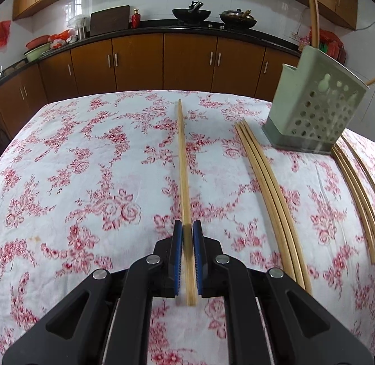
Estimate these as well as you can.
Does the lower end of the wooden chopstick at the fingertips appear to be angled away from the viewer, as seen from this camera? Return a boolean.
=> False
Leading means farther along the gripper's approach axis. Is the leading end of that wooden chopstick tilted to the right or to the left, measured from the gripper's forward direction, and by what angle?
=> To the left by 4 degrees
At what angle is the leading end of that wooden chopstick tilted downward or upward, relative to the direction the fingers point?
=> Upward by 36 degrees
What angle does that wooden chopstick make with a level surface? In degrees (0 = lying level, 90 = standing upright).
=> 0 degrees
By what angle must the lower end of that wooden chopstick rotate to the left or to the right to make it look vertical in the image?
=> Turn it to the left by 4 degrees
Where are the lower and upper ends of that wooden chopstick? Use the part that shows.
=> x=192, y=305 and x=179, y=99
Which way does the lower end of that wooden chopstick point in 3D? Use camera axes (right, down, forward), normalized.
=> [0.06, 0.78, -0.62]
